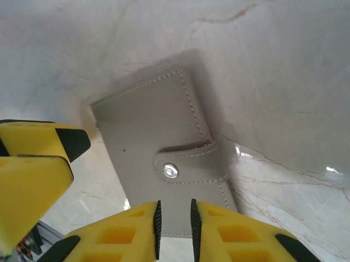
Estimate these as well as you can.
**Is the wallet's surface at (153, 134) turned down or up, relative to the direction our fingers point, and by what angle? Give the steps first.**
Normal (right, down, forward): [-0.49, 0.31, -0.81]
Fingers: [-0.01, -0.44, 0.90]
Result: up by 5 degrees

